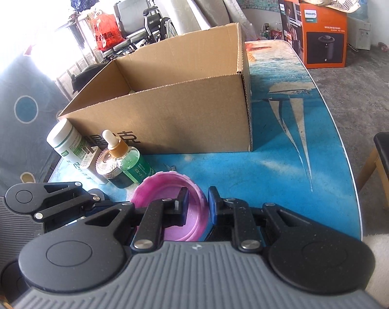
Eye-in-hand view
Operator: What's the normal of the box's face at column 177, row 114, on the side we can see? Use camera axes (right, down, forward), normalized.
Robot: (-0.18, 0.81, -0.56)
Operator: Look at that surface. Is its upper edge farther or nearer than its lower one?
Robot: Nearer
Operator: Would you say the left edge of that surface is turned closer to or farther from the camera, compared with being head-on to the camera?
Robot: Farther from the camera
